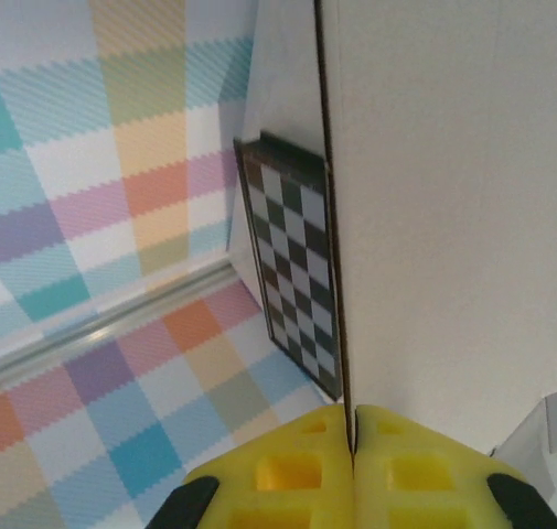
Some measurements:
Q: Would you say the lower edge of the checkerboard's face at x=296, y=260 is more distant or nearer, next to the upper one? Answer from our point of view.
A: More distant
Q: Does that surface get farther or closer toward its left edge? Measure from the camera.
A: Farther
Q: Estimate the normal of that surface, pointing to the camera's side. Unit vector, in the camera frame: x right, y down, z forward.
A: [-0.82, 0.40, -0.40]
